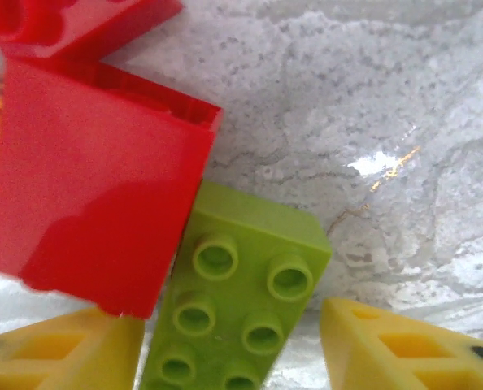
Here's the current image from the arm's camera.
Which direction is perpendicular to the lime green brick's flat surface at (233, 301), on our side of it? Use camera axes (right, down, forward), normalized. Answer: (0.02, 0.35, -0.94)
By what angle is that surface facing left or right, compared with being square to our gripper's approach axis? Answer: 0°
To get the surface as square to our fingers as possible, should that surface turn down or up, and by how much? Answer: Turn it 5° down
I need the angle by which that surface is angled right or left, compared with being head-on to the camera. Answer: 0°
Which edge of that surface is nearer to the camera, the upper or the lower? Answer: Upper
